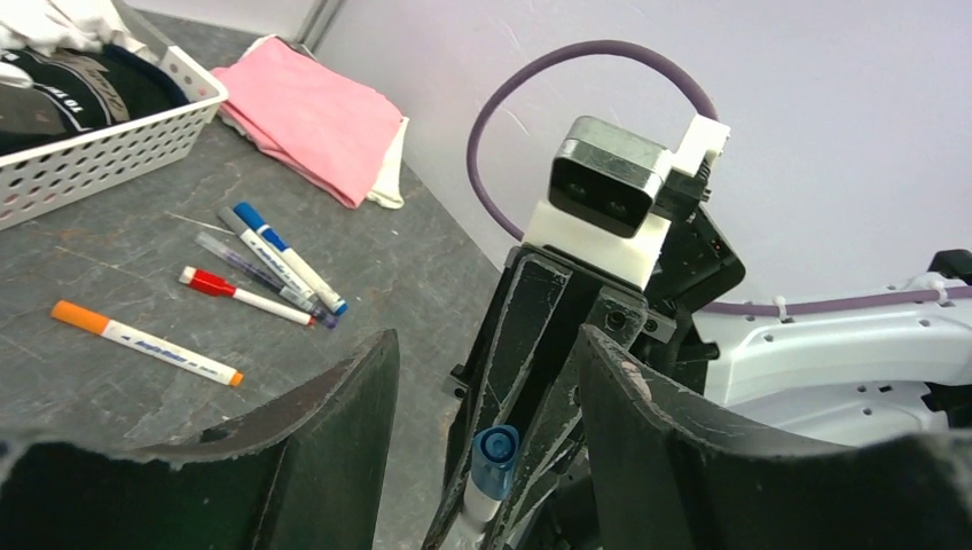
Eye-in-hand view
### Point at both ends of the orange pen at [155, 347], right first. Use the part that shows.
[241, 382] and [54, 306]

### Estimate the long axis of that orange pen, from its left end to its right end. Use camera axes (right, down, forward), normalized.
x=0.77, y=0.48, z=0.42

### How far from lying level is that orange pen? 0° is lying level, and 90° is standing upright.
0°

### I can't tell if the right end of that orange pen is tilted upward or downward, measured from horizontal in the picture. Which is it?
downward

